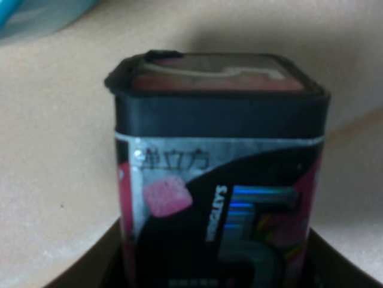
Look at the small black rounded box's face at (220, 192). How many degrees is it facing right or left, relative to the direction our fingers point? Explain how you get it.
Normal (right, down, forward): x=0.02, y=0.39, z=-0.92
Fingers: x=0.00, y=-0.39, z=0.92
Result: Right by 1 deg
